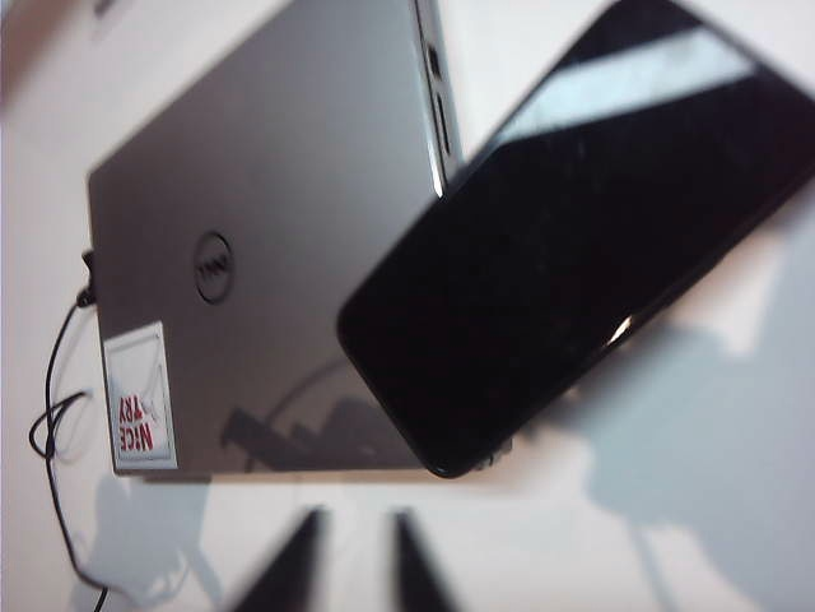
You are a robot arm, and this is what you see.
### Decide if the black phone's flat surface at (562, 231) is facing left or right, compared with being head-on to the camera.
left

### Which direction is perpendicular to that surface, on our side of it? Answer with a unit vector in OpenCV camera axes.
x=-0.54, y=-0.05, z=-0.84

